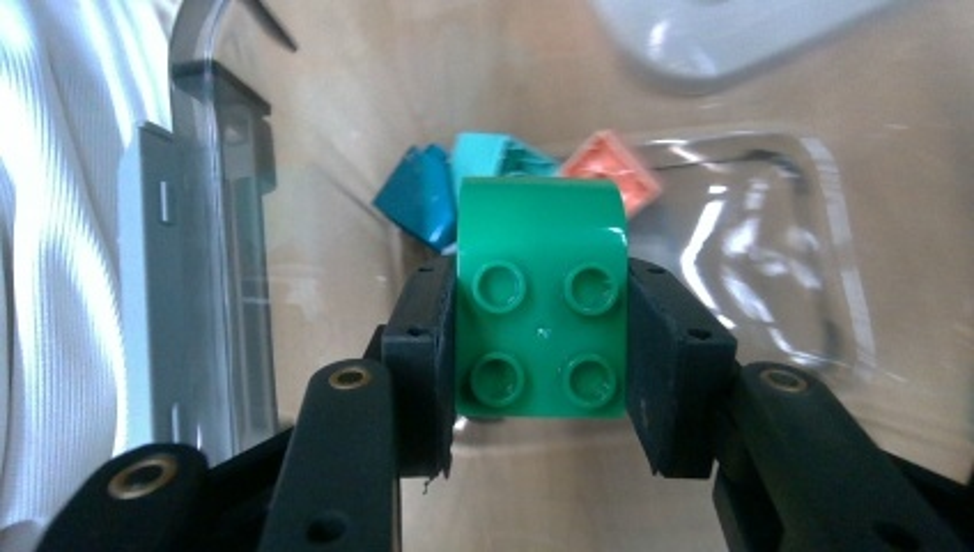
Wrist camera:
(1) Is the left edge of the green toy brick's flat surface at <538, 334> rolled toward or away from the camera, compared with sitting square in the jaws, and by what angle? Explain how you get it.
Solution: Normal (right, down, forward): x=-0.02, y=0.03, z=-1.00
Line between the fingertips: x=1.00, y=0.01, z=0.01
Result: Away by 2°.
